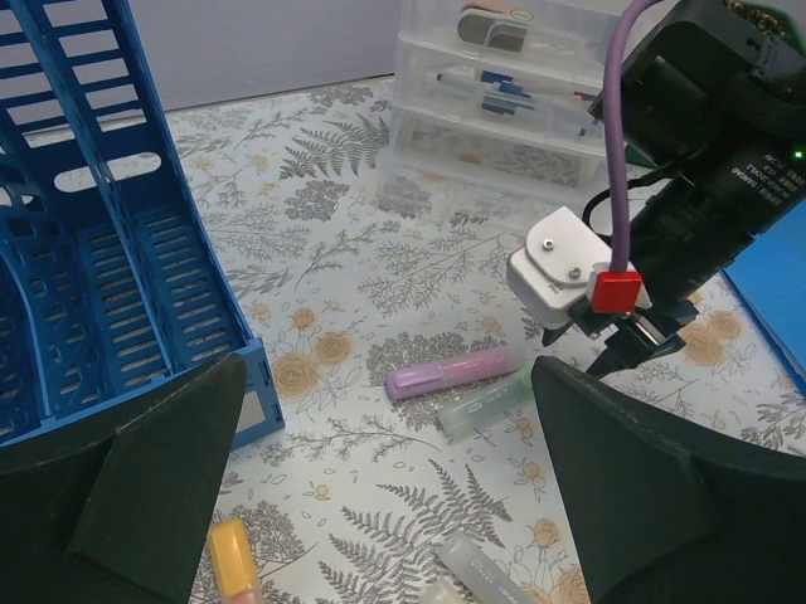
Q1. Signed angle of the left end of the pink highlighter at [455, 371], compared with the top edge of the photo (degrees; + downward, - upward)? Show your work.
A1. Ends: left [385, 388]; right [526, 354]
Result: 13

